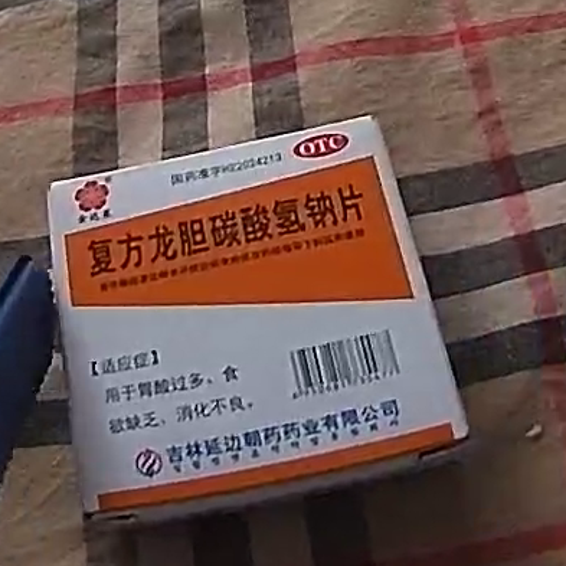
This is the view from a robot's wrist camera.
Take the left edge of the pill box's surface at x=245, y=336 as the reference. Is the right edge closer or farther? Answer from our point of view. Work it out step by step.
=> Normal (right, down, forward): [-0.14, -0.33, -0.93]
Result: closer
